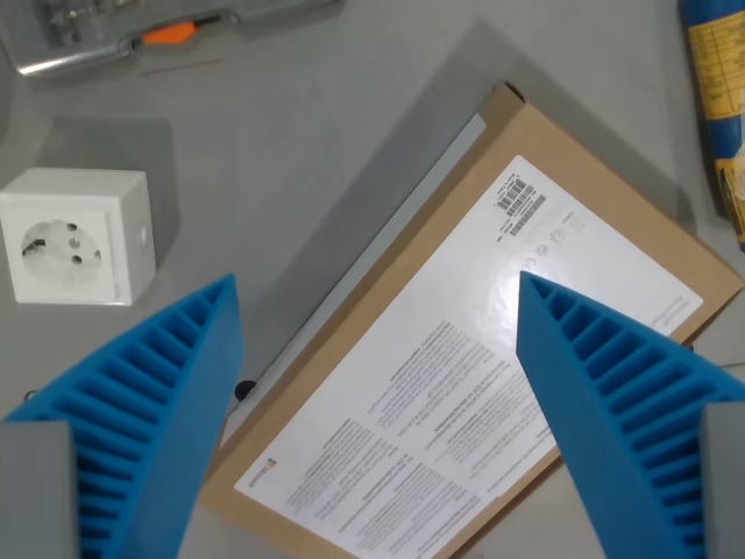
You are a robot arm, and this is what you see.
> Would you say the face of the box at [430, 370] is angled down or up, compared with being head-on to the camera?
down
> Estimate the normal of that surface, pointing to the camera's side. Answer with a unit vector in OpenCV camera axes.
(0.00, 0.41, -0.91)
